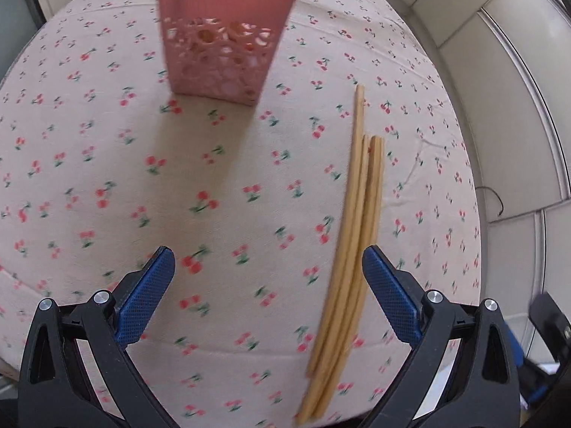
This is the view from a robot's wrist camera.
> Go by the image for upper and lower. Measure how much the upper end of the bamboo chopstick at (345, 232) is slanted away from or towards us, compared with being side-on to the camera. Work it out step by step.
Ends: upper (359, 84); lower (308, 375)
Axis, lower to upper (right, down, forward): [0.22, -0.95, 0.21]
Result: 16° away
